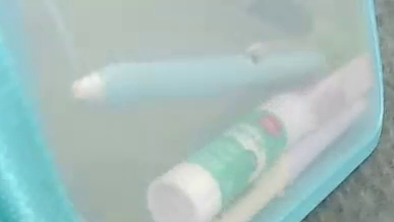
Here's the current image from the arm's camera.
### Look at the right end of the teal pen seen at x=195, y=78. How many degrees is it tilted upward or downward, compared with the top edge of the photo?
Up by 8 degrees.

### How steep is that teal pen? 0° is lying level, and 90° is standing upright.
17 degrees.

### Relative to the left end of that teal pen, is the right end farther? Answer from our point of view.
Yes.

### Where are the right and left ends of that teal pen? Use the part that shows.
x=324, y=60 and x=72, y=94

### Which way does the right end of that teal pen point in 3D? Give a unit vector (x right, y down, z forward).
x=0.80, y=-0.13, z=0.59

